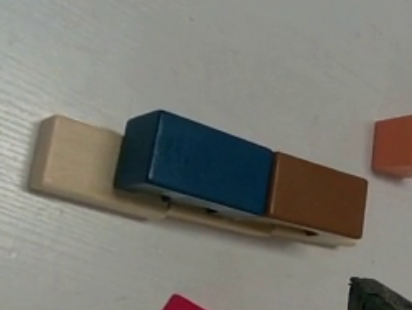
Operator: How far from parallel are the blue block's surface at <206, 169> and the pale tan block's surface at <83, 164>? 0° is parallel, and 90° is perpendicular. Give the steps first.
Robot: Normal (right, down, forward): x=0.56, y=-0.10, z=-0.82
Other normal: x=0.56, y=-0.08, z=-0.82
Result: 1 degree.
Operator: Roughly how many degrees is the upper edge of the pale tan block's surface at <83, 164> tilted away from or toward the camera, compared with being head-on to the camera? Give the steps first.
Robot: Normal (right, down, forward): x=0.56, y=-0.08, z=-0.82
Result: 5 degrees away.
